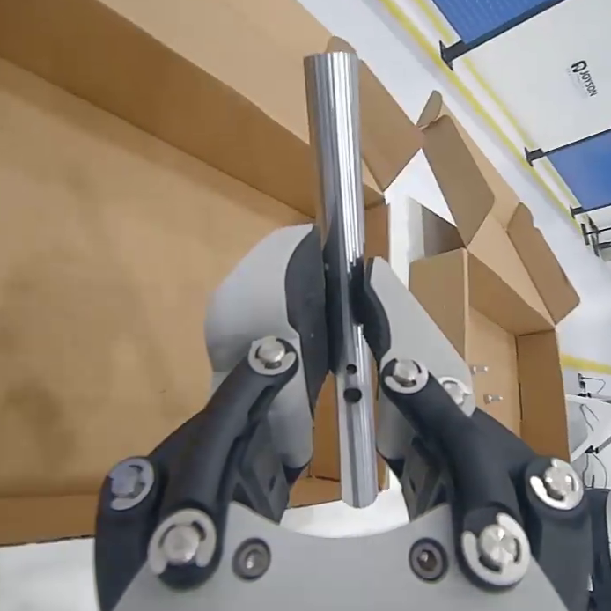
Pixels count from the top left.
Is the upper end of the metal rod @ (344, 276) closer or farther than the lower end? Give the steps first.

Ends: upper (328, 50); lower (360, 508)
Axis, lower to upper (right, down, forward): [-0.09, -0.95, -0.28]
Result: closer

